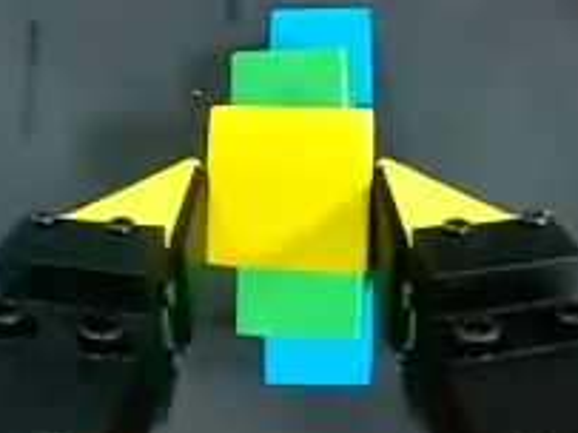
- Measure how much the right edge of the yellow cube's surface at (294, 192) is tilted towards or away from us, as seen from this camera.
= Towards by 7 degrees
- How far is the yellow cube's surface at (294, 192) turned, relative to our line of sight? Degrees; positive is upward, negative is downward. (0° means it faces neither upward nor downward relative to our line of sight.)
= -5
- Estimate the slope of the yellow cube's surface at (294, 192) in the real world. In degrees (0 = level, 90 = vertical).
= 5 degrees
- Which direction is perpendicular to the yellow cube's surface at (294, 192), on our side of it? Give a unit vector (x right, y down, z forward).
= (-0.13, 0.12, -0.98)
